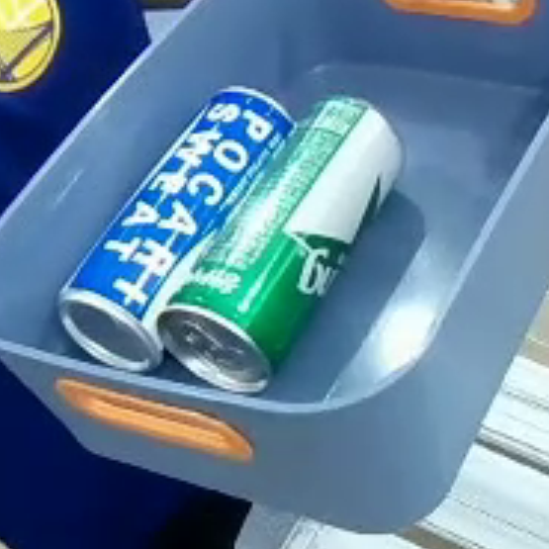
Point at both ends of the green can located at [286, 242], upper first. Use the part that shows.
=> [376, 110] and [199, 376]
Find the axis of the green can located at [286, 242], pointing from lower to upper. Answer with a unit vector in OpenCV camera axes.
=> x=0.47, y=-0.74, z=0.48
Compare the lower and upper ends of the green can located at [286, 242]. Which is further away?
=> the upper end
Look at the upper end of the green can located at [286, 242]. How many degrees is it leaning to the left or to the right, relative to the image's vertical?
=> 34 degrees to the right
